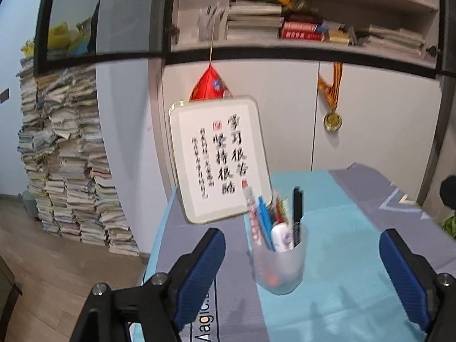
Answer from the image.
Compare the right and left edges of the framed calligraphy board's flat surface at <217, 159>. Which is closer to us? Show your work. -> Normal (right, down, forward): [0.20, -0.02, -0.98]
Result: the left edge
